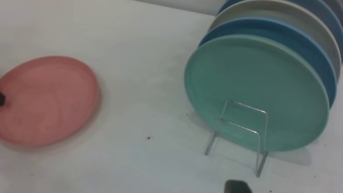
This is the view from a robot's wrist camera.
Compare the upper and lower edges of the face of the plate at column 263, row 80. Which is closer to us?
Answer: Upper
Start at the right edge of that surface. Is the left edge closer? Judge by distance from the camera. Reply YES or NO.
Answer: NO
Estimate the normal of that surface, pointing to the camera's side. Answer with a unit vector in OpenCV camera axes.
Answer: (-0.48, 0.70, -0.53)
